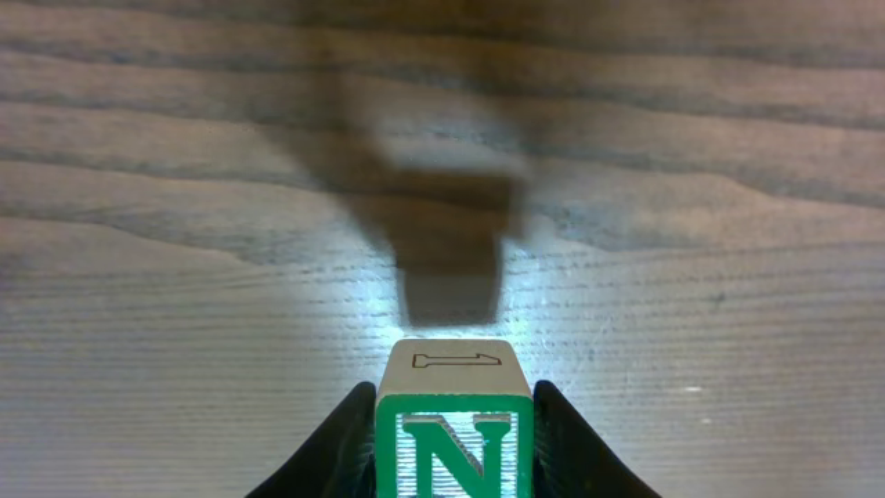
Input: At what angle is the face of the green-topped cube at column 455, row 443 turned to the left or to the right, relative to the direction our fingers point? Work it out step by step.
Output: Normal (right, down, forward): (-0.01, 0.09, -1.00)
Fingers: (0.01, -0.44, 0.90)
Result: 0°
